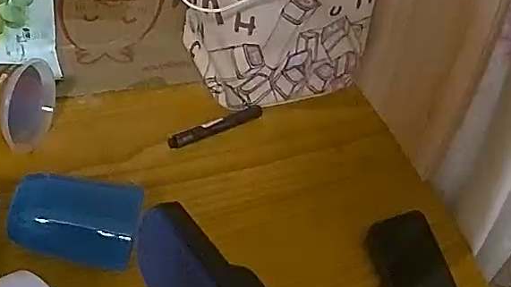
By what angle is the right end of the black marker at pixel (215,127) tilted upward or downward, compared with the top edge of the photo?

Upward by 21°

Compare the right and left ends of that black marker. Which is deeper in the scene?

The right end

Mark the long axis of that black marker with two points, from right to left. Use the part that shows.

(262,108) and (168,144)

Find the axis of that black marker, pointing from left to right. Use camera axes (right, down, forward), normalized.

(0.80, -0.30, 0.53)

